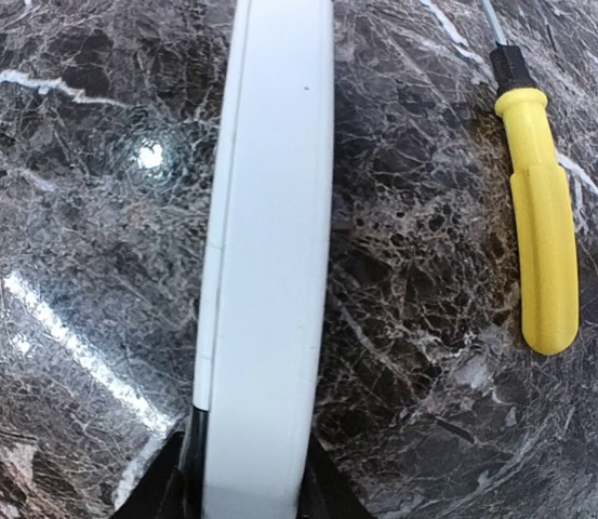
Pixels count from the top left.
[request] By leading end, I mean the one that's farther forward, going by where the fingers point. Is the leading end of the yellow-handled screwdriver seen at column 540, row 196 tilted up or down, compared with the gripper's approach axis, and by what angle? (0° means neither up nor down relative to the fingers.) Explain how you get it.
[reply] Ends: upper column 506, row 40; lower column 543, row 355
Axis, lower to upper (right, down, forward): [-0.01, -1.00, 0.05]
Fingers: [-0.13, -0.43, 0.89]
Result: up by 62°
